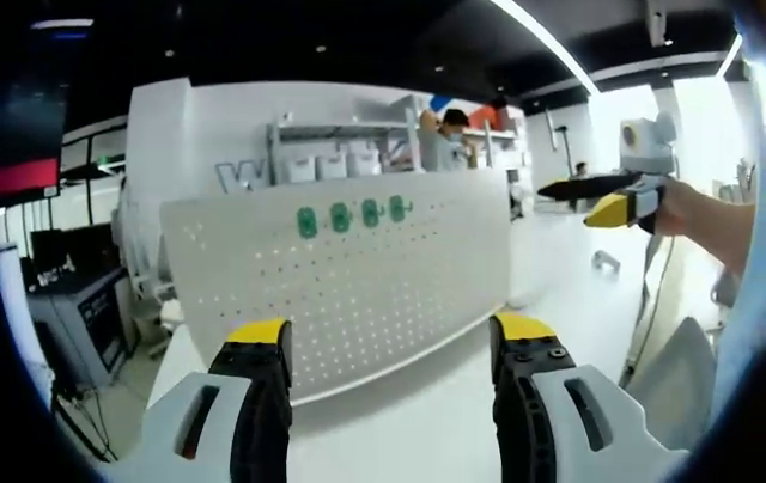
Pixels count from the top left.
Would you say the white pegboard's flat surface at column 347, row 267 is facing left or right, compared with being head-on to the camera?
Right
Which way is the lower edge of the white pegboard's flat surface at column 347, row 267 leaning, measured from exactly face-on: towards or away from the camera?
Away from the camera
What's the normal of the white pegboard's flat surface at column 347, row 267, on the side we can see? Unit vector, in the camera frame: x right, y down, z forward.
[0.49, 0.12, -0.86]
